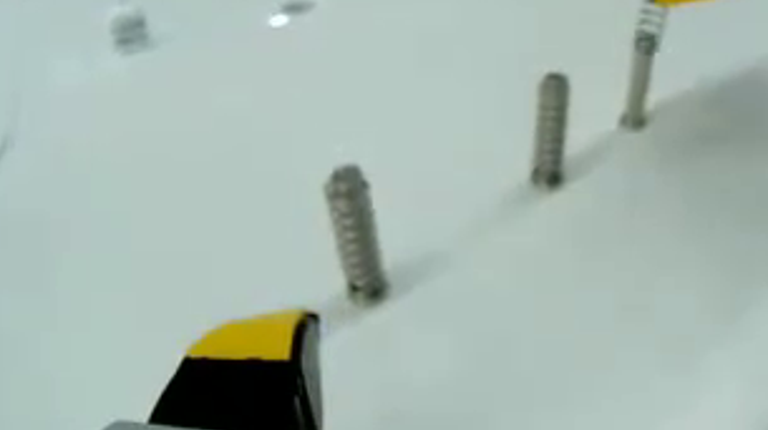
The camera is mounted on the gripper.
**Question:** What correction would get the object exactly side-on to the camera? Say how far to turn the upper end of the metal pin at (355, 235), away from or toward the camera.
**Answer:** Turn it away from the camera by 43 degrees.

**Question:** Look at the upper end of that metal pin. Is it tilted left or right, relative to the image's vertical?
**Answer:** Left.

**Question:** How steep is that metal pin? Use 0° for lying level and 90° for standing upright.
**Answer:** 89 degrees.

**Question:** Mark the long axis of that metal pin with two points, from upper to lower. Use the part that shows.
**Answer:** (342, 166) and (371, 303)

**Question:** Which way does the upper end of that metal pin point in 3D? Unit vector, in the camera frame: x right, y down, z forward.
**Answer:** x=-0.10, y=-0.75, z=-0.65

